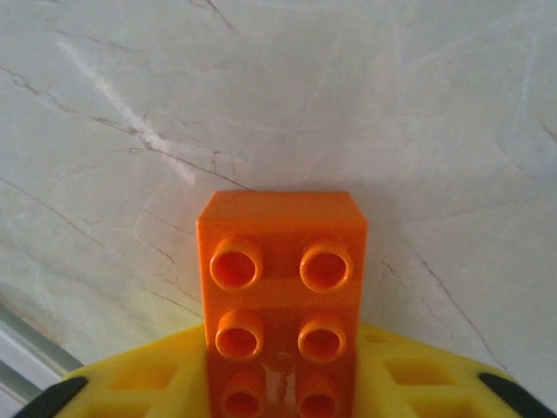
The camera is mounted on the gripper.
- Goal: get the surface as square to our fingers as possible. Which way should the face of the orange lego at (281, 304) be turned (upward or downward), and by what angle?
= Turn it downward by 9°.
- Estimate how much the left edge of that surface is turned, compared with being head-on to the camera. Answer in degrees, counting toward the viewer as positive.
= 0
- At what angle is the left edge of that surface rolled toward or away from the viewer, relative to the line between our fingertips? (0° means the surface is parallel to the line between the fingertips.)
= 0°.
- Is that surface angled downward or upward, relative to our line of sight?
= Downward.
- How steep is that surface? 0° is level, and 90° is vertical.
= 2°.
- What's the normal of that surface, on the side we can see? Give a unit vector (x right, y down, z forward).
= x=0.00, y=0.29, z=-0.96
